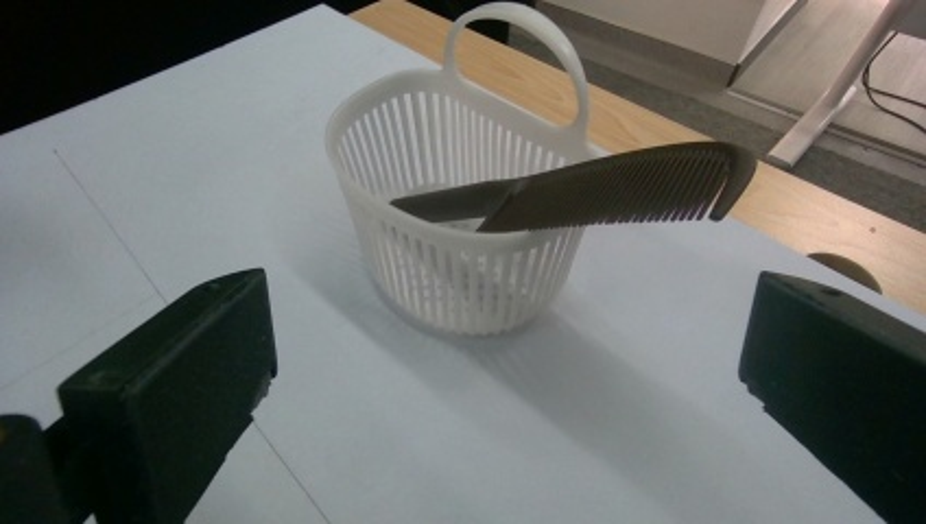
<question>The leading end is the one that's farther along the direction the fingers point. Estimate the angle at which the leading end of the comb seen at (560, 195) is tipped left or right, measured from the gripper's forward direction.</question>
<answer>40 degrees left</answer>
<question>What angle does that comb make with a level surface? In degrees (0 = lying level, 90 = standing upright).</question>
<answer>36 degrees</answer>
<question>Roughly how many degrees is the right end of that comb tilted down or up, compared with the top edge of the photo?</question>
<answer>5 degrees up</answer>
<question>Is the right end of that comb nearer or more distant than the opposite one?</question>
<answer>nearer</answer>
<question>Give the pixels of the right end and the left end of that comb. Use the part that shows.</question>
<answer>(755, 177) and (392, 211)</answer>
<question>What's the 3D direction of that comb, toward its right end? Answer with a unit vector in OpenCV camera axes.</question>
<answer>x=0.63, y=0.03, z=-0.78</answer>
